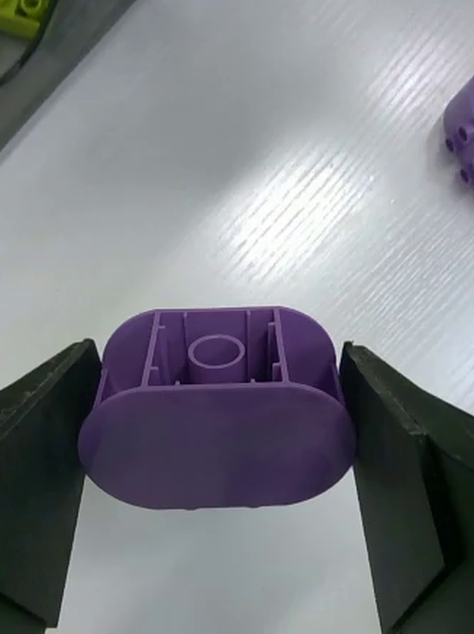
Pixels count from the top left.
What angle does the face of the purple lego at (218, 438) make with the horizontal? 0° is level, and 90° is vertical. 27°
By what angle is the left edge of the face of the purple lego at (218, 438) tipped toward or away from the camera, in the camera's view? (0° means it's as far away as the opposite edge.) 2° away
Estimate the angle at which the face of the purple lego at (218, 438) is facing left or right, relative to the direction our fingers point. 1° right
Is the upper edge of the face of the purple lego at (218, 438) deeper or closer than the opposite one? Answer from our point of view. closer
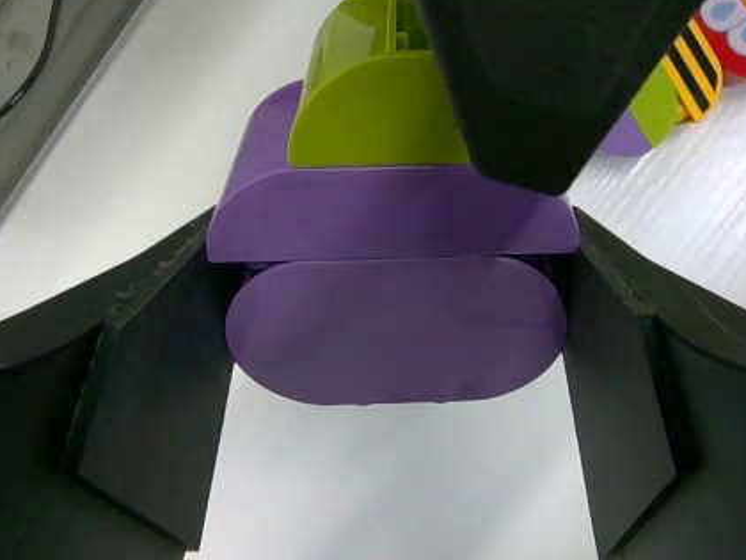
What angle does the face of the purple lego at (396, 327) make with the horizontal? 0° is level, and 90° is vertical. 32°
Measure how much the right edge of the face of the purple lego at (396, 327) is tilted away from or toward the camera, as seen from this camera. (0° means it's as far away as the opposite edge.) 1° toward
